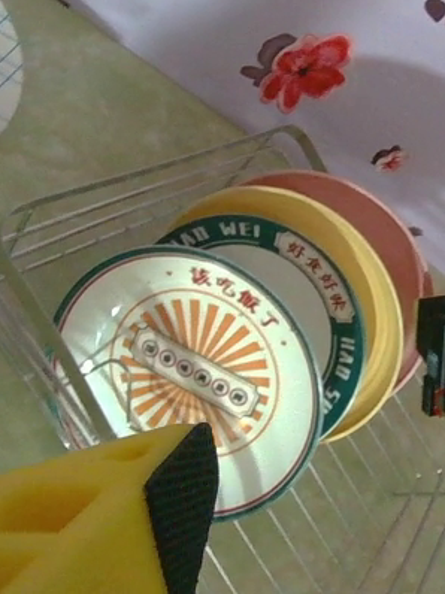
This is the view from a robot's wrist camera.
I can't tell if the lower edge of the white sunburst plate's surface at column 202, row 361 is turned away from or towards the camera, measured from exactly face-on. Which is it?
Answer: away
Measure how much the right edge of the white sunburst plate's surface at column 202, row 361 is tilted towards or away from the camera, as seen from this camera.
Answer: 26° towards
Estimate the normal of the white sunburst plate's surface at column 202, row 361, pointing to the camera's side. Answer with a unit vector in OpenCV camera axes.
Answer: x=-0.38, y=0.26, z=-0.89
